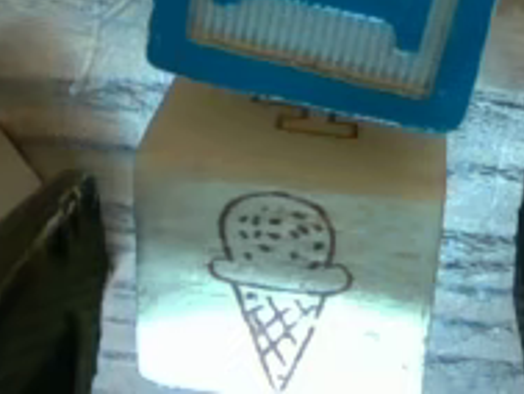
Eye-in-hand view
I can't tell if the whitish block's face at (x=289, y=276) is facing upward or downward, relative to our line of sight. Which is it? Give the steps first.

Normal (right, down, forward): x=-0.17, y=0.58, z=-0.80
Result: Downward.

